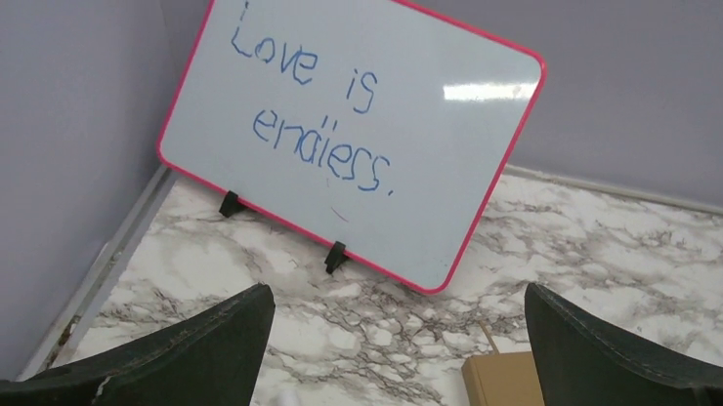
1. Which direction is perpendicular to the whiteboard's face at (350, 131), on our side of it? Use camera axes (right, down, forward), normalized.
x=-0.29, y=-0.03, z=-0.96
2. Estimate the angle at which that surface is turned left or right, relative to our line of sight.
19° left.
